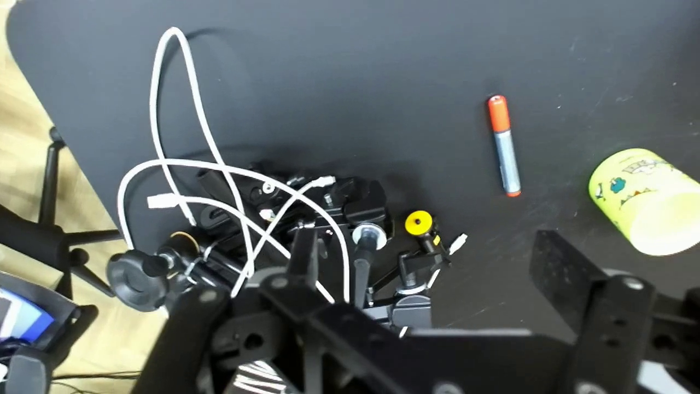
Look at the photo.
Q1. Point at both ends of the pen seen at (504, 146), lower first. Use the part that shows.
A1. (513, 196) and (495, 95)

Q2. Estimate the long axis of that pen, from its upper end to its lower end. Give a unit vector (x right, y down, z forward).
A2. [0.35, 0.79, 0.50]

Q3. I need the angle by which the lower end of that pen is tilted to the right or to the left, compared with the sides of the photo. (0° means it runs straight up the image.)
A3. to the right by 10 degrees

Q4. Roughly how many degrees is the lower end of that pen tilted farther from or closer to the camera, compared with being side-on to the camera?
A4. farther from the camera by 30 degrees

